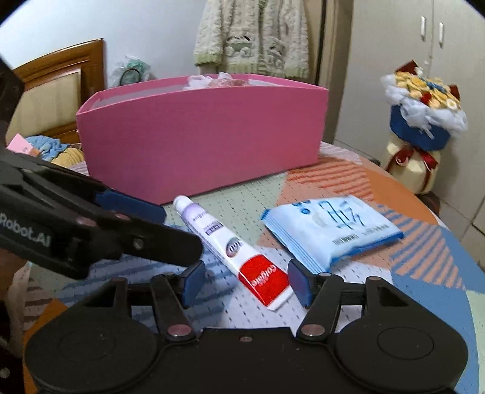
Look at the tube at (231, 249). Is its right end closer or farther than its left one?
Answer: closer
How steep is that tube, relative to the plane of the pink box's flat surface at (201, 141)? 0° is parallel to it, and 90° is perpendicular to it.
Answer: 72 degrees
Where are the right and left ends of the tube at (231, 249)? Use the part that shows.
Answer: (288, 298) and (175, 197)
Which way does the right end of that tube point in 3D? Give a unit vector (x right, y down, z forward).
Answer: x=0.71, y=0.53, z=-0.46
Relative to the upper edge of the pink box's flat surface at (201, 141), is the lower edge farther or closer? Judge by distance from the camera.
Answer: farther
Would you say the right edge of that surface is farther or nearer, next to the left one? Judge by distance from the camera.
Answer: farther
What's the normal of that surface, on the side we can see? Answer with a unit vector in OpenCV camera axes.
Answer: x=0.50, y=0.51, z=-0.70
